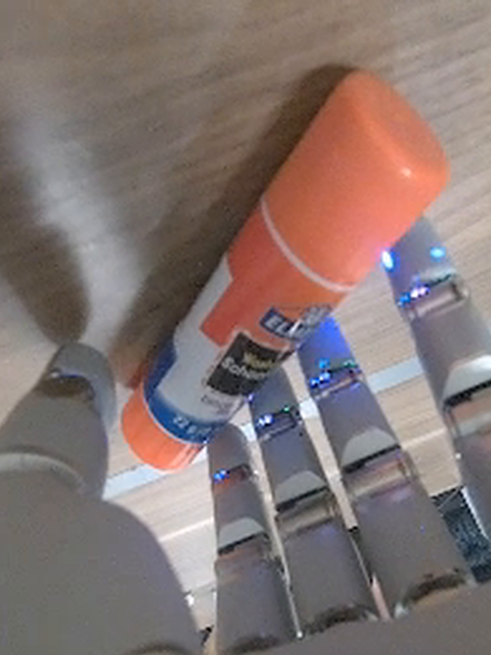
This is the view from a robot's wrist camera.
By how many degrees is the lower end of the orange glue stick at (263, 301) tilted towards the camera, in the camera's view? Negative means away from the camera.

-33

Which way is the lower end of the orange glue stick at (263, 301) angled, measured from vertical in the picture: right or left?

left

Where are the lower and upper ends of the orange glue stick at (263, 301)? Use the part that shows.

(140, 460) and (413, 107)

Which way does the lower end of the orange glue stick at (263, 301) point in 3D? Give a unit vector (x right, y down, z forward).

[-0.56, 0.64, 0.53]

